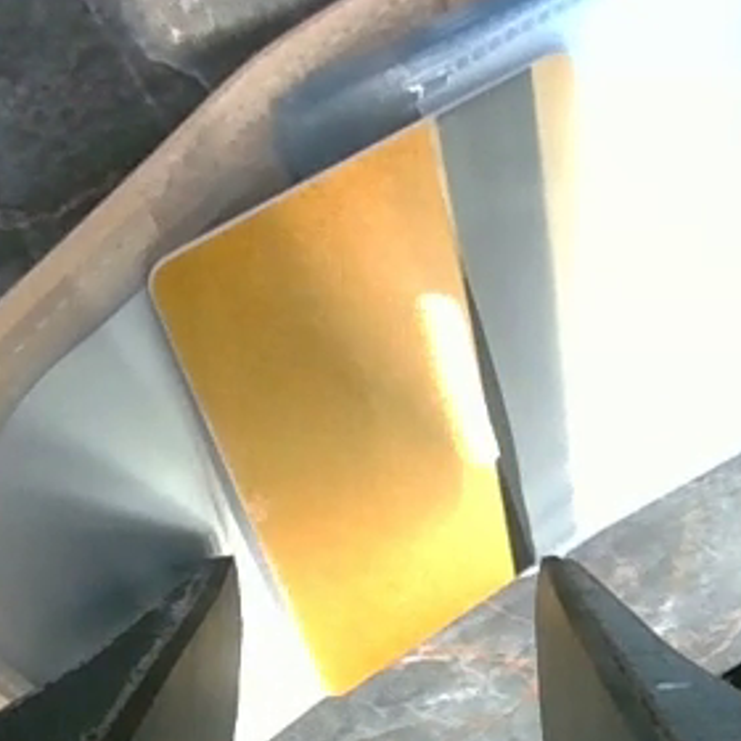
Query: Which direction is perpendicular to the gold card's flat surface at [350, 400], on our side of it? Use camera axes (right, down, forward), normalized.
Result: [0.44, 0.50, -0.75]
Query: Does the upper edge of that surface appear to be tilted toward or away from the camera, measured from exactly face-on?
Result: Toward.
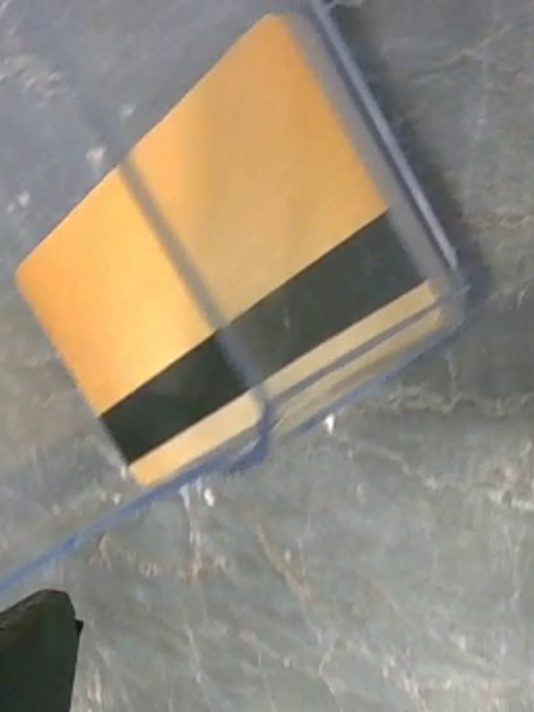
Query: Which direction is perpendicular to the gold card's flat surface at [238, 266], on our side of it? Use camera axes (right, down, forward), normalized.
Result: [-0.57, 0.29, -0.77]
